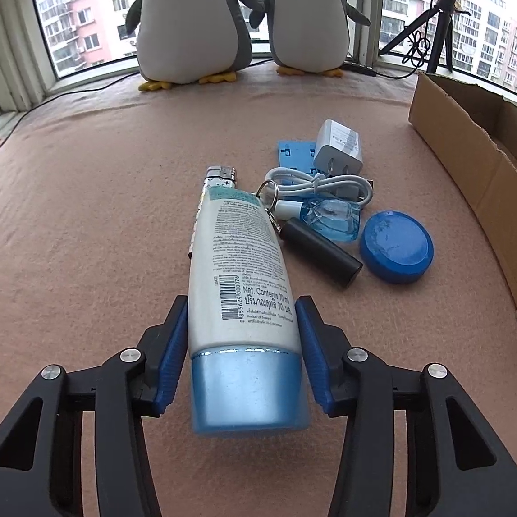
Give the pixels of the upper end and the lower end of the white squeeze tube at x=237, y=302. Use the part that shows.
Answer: x=225, y=166 and x=253, y=436
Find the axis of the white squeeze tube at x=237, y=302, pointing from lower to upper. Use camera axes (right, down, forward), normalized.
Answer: [-0.13, -0.77, 0.62]
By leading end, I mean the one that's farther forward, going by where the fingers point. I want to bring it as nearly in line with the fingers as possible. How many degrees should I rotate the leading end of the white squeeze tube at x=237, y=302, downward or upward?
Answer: turn it 30° down
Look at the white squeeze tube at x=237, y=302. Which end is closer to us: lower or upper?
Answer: lower
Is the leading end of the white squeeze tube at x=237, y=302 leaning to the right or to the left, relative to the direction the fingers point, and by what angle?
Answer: 6° left
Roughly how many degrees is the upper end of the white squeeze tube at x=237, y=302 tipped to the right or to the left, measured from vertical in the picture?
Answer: 6° left
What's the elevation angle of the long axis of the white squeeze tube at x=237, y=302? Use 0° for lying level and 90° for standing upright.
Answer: 5°
